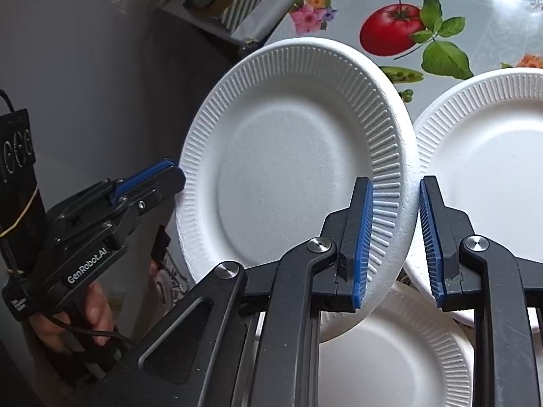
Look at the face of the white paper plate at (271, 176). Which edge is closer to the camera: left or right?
right
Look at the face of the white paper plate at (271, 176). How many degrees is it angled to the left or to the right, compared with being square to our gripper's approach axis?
left by 21°
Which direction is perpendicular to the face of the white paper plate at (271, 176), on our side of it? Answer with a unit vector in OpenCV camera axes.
(-0.64, -0.04, -0.77)
